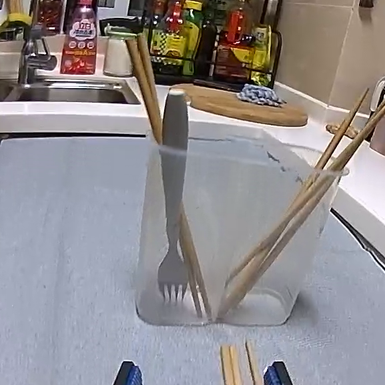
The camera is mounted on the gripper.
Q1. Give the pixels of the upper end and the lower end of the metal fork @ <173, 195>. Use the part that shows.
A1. <175, 89> and <172, 302>

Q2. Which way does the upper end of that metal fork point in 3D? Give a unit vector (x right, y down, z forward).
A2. (0.04, -0.88, -0.48)

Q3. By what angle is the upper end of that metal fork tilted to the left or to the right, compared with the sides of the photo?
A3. 1° right

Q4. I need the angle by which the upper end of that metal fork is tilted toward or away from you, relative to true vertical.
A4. 5° toward

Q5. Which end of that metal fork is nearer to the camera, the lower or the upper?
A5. Upper

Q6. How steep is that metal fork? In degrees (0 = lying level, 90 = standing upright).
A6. 81°

